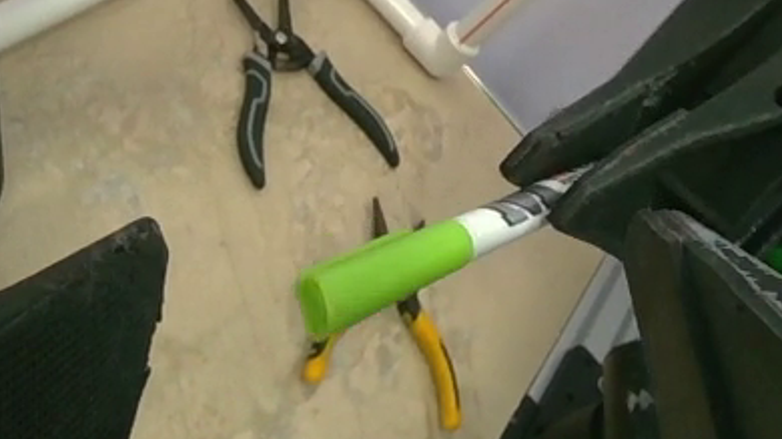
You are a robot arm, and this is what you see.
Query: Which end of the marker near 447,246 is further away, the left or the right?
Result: right
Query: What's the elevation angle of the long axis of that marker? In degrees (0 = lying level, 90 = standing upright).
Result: 2°
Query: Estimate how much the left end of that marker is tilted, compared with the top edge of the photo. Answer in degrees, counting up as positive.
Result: -25
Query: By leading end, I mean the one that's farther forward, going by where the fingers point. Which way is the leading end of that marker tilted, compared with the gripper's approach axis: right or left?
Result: right
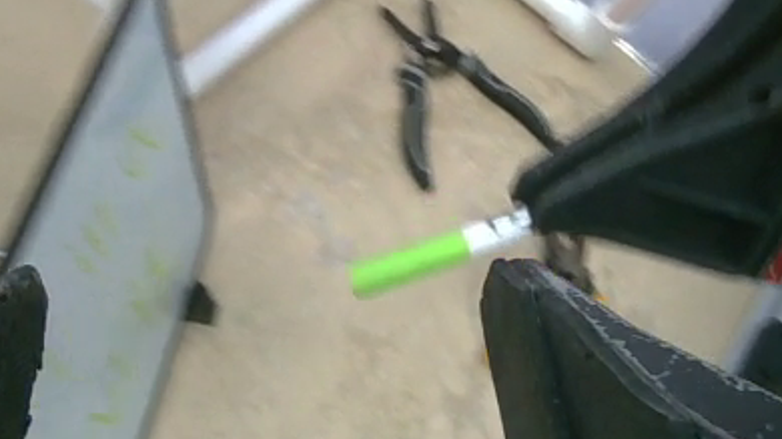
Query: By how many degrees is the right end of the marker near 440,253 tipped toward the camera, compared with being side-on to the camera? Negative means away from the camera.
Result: -10
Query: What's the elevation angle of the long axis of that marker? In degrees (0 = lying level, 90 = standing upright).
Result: 21°
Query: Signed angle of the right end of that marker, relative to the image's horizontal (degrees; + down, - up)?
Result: -18
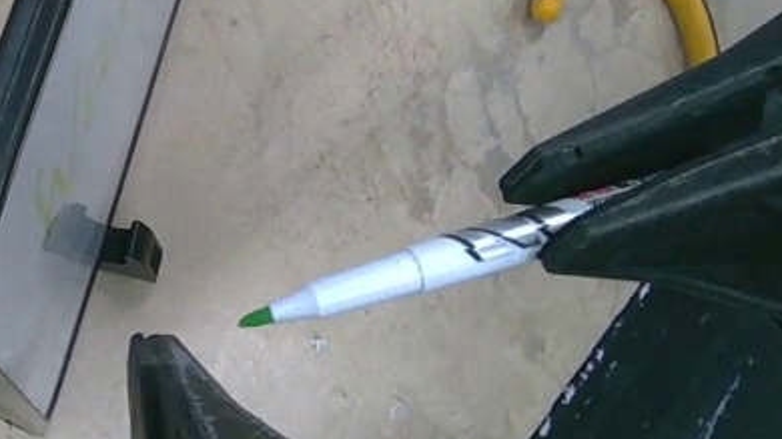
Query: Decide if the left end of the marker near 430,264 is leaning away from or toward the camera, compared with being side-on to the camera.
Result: toward
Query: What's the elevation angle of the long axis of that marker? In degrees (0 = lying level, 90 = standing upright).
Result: 27°
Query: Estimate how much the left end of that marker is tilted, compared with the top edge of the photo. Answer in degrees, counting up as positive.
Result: -19
